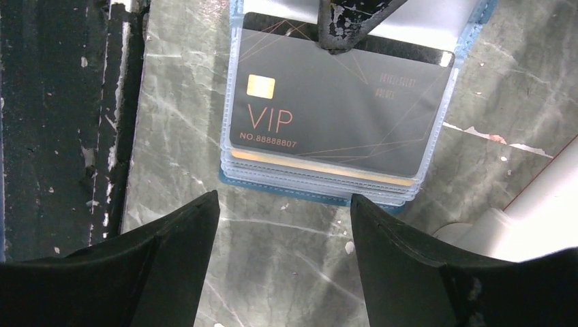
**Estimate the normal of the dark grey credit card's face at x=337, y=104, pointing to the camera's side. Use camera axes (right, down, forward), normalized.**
x=-0.07, y=0.32, z=-0.95

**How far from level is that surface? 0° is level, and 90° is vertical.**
2 deg

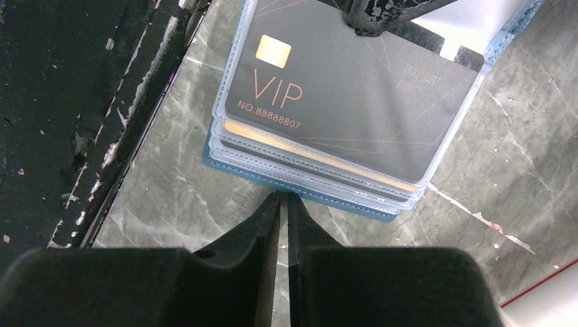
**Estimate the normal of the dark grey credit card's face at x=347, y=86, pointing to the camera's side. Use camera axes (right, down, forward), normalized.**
x=0.05, y=0.33, z=-0.94

